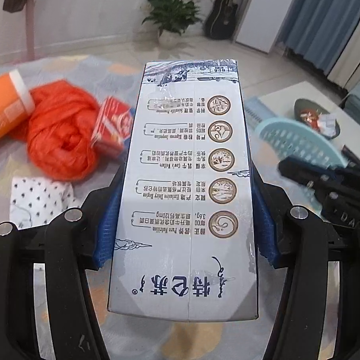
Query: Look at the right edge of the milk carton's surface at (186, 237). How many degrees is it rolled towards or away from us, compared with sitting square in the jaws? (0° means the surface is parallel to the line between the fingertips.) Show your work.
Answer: Normal (right, down, forward): [-0.07, -0.30, -0.95]
Line between the fingertips: [1.00, 0.01, -0.01]
Result: Towards us by 3 degrees.
